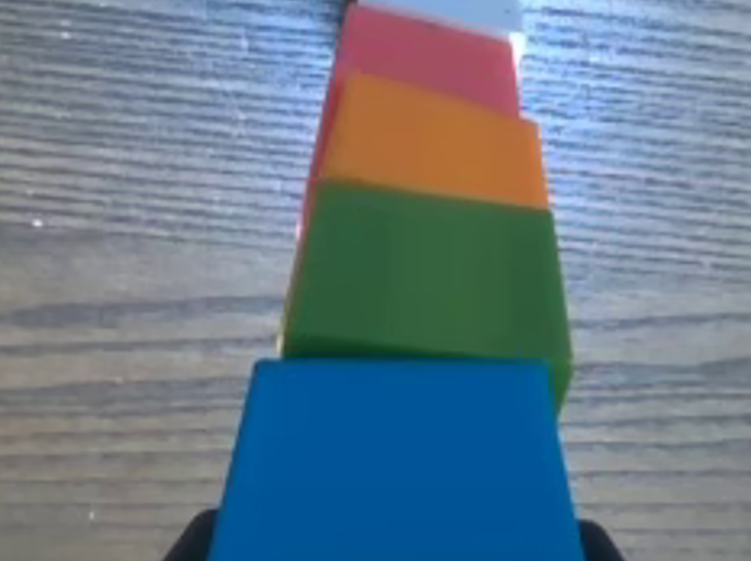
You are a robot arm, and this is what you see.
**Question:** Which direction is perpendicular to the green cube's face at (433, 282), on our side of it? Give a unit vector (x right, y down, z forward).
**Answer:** x=0.17, y=-0.67, z=-0.73

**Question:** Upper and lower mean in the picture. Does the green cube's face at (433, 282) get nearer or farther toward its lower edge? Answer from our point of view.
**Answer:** nearer

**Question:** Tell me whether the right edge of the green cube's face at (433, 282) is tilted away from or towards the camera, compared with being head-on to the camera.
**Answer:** away from the camera

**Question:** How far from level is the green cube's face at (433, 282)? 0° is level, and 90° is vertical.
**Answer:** 77°

